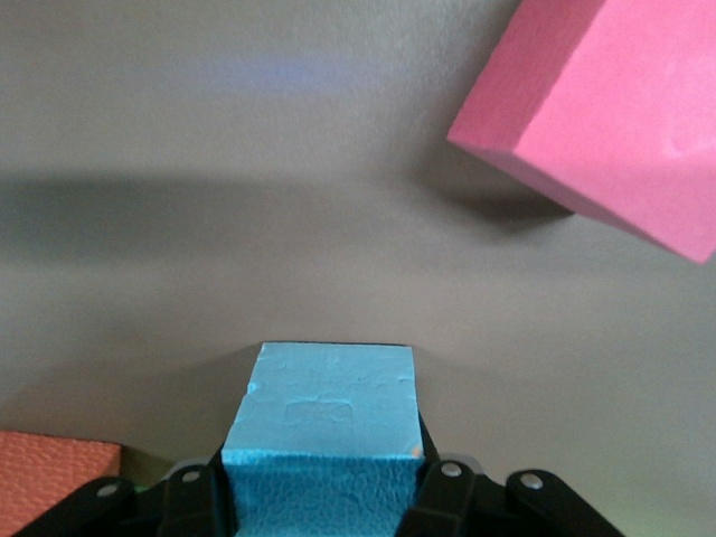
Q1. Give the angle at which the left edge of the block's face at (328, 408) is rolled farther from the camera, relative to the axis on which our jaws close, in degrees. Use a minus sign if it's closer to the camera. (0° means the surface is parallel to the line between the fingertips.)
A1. -5

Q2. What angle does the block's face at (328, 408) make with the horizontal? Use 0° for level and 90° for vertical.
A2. 88 deg.

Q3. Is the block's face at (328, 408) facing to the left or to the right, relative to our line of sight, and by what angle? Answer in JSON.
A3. {"direction": "right", "degrees": 3}

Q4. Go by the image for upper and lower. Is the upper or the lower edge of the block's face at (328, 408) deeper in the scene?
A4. Upper.

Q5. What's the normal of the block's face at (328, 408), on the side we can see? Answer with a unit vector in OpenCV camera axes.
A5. x=0.07, y=-0.93, z=-0.35

